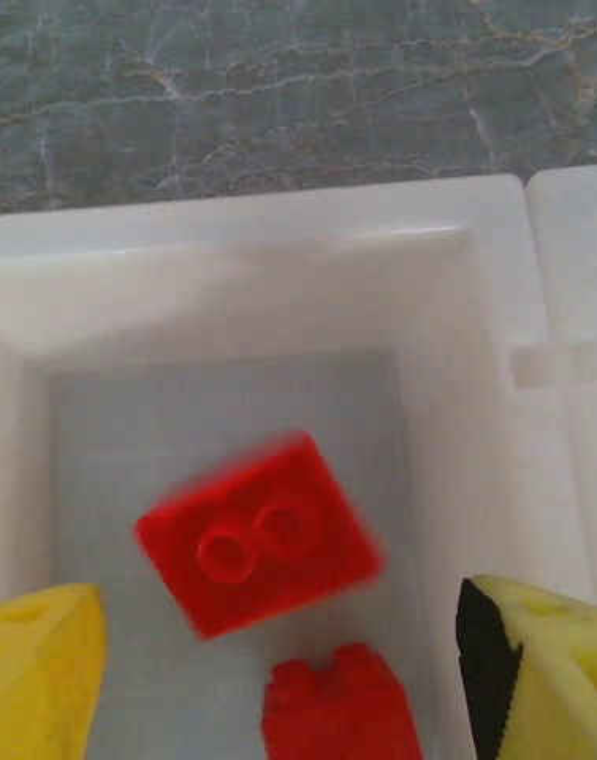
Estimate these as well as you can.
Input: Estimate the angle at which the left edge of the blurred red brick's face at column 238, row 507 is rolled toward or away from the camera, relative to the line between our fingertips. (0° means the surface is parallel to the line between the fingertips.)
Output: 2° away from the camera
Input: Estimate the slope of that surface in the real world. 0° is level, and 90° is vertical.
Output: 2°
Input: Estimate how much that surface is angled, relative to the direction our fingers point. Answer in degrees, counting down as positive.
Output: -38
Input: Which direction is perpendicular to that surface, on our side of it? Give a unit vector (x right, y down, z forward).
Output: (-0.01, -0.22, -0.98)
